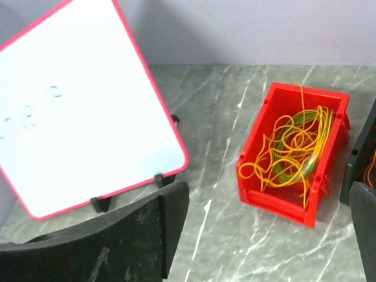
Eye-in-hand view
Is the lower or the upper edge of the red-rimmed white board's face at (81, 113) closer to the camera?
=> upper
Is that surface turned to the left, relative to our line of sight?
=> yes
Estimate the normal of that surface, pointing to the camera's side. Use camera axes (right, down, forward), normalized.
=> x=-0.51, y=0.26, z=-0.82
